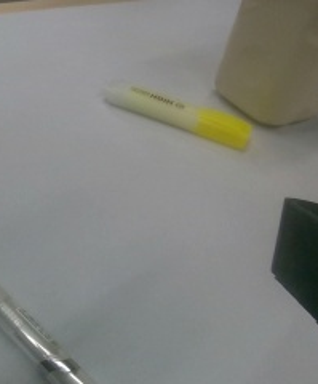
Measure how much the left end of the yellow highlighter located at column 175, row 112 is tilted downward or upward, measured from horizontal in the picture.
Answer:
Up by 19 degrees.
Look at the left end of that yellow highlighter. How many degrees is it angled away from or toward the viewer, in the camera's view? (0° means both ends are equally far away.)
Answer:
Away by 6 degrees.
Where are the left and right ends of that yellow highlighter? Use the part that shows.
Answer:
column 106, row 88 and column 249, row 138
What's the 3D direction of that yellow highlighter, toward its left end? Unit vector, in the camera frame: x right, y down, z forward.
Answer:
x=-0.92, y=-0.38, z=0.06
